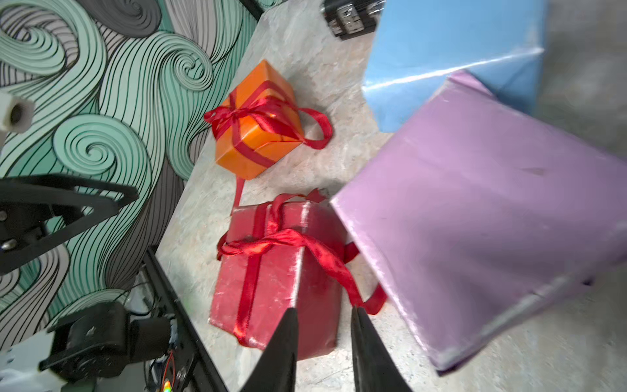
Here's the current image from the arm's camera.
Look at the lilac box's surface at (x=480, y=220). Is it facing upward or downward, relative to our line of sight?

up

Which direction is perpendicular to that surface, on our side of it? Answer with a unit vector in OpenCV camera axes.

(-0.59, -0.32, -0.74)

